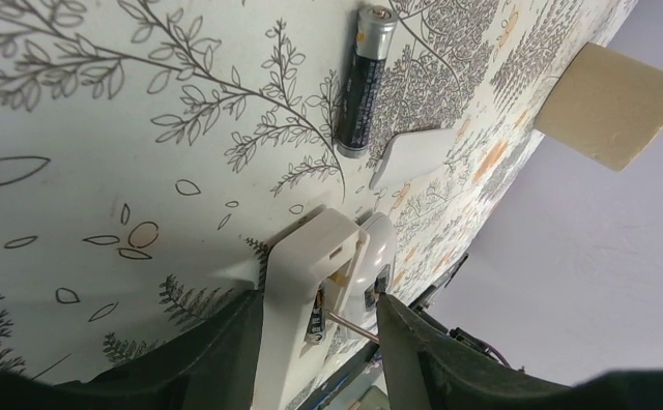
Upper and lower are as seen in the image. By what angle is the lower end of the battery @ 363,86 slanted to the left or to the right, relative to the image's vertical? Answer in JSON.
{"direction": "left", "degrees": 13}
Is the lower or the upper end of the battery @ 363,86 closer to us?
Upper
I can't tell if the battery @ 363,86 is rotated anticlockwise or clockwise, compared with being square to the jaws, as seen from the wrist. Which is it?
Clockwise
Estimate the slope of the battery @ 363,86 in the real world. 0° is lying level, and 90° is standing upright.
2 degrees
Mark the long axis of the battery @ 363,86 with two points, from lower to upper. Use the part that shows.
346,157 and 382,6
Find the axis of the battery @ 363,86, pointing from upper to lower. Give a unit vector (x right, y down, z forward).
x=-0.16, y=0.69, z=0.71
